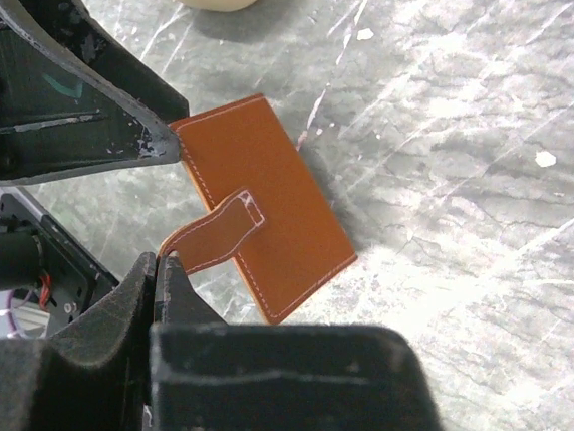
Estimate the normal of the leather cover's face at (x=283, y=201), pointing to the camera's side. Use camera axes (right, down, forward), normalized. x=0.68, y=-0.26, z=-0.69
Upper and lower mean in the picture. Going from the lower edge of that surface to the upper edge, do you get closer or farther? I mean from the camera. Farther
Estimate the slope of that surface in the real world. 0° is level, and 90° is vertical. 74°
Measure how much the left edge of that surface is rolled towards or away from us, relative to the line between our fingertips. 30° towards us
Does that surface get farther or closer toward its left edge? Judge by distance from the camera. Closer
